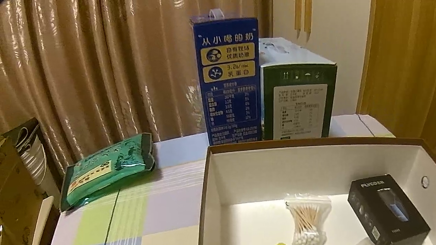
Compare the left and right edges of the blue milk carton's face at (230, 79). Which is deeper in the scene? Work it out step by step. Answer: Normal (right, down, forward): (0.14, 0.44, -0.89)
Result: Right.
